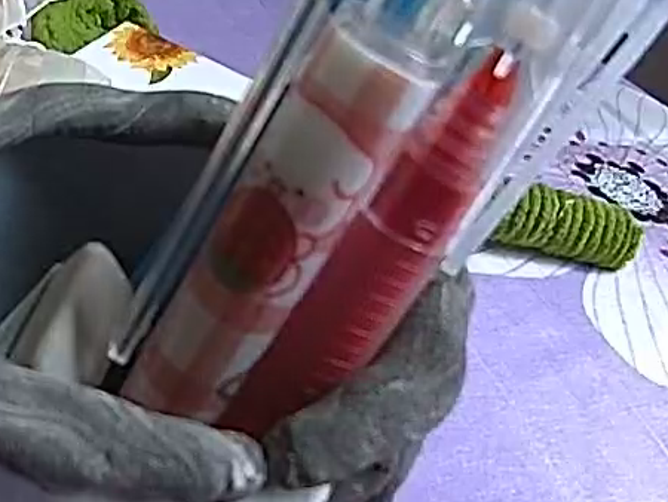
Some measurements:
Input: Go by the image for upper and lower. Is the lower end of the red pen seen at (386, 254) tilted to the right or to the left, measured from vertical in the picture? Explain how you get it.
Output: Ends: lower (246, 445); upper (518, 59)
Result: Left.
